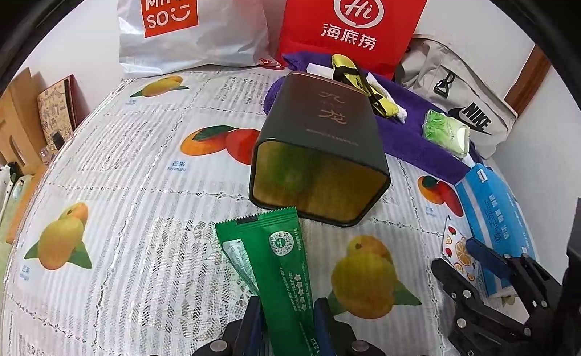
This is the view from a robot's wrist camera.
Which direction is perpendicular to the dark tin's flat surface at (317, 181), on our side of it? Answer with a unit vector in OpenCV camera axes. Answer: (-0.14, 0.70, -0.70)
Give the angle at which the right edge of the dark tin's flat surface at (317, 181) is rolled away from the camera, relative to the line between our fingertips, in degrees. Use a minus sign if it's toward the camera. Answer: -9
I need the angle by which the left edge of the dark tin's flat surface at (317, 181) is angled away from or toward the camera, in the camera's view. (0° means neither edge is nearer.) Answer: away by 6 deg
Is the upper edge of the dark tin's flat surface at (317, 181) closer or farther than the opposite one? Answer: closer
